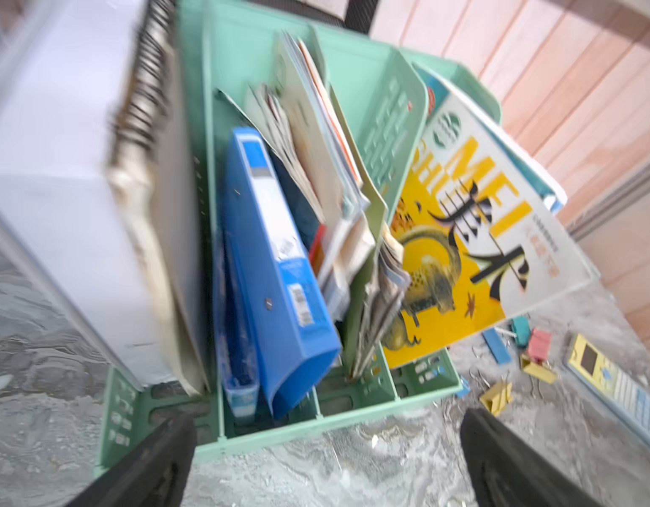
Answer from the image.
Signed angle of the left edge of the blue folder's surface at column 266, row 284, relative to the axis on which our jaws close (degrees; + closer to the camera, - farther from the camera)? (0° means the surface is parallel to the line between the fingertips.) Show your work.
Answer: Normal (right, down, forward): (-0.84, 0.05, -0.54)
Line between the fingertips: (1.00, 0.00, -0.01)
Result: -56
